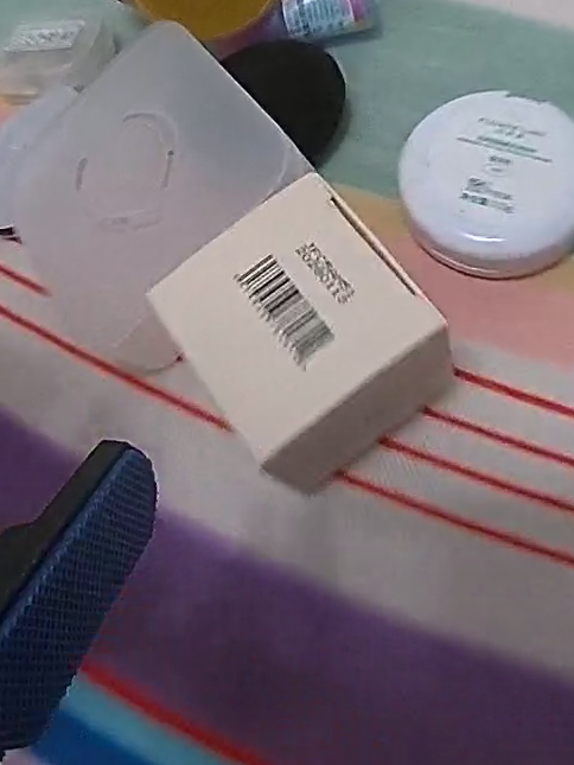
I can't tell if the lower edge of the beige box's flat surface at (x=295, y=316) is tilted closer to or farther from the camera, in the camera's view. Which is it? Closer to the camera.
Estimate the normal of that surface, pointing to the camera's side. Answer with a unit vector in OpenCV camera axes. [-0.26, -0.25, -0.93]
